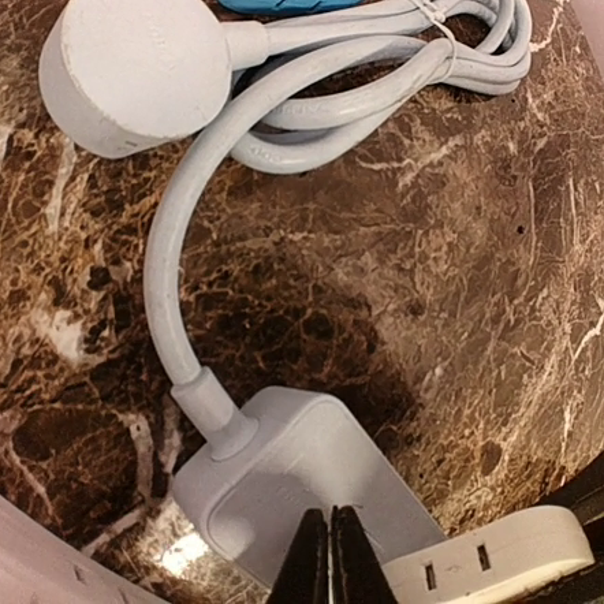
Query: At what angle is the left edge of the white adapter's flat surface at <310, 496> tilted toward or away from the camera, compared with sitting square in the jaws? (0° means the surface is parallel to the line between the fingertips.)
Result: 36° toward.
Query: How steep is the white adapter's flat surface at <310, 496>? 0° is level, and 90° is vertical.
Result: 2°.
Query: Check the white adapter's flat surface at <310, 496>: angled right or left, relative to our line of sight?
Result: Right.
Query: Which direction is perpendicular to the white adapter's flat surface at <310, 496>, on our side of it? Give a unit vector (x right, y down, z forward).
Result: [0.54, -0.05, -0.84]
